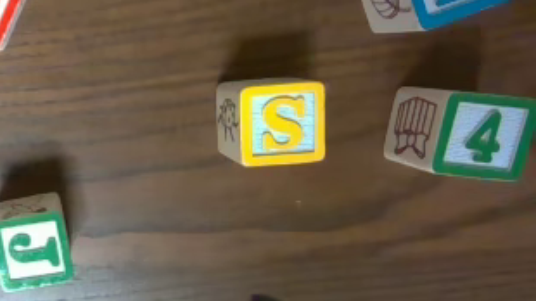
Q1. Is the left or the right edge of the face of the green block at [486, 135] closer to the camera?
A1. The left edge.

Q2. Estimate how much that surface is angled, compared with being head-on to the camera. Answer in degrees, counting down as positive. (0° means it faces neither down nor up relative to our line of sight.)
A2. 10

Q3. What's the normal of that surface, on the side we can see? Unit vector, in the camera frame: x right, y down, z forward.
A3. x=0.36, y=0.16, z=-0.92

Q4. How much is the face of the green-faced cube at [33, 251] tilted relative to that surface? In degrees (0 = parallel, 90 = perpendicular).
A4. 2 degrees.

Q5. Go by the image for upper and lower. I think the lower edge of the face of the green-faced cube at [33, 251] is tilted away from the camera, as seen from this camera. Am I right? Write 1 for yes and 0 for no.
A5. 1

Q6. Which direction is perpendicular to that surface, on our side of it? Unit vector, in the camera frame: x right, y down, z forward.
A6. x=0.34, y=0.17, z=-0.93

